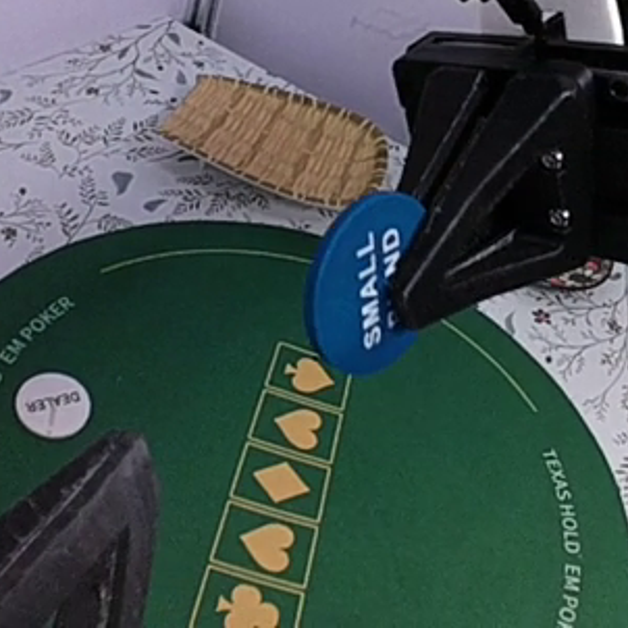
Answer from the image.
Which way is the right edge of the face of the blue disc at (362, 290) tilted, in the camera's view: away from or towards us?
Away from us
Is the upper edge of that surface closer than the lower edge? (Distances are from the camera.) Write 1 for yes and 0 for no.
1
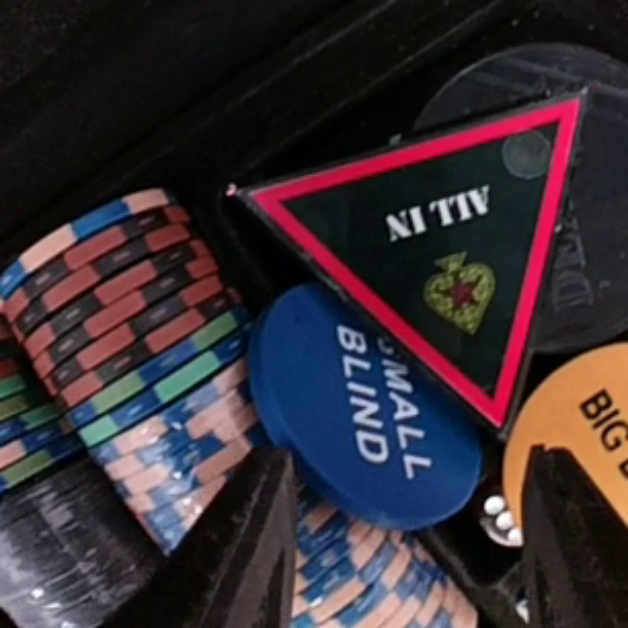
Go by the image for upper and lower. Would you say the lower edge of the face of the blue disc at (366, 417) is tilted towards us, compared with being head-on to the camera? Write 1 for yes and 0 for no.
1
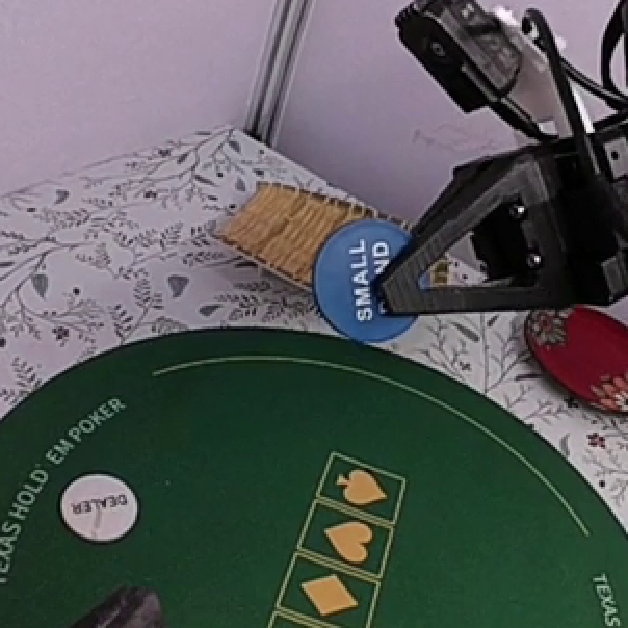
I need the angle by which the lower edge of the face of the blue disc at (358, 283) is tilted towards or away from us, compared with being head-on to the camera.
1 degree away from us
